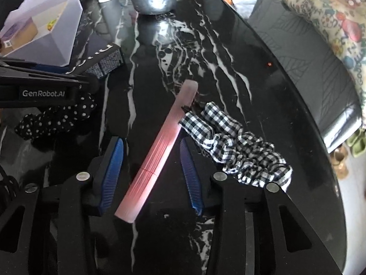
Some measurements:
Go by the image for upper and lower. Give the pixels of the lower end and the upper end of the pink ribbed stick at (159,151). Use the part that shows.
(124,220) and (191,79)

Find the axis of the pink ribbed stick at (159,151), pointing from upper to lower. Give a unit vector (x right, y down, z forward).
[-0.34, 0.86, -0.39]

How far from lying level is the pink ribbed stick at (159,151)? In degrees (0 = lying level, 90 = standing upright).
1°

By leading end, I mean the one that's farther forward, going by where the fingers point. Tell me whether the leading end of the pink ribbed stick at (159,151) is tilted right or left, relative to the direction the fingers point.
right

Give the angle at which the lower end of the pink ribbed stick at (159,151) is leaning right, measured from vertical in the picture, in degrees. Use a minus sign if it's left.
-25

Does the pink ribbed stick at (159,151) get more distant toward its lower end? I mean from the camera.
nope

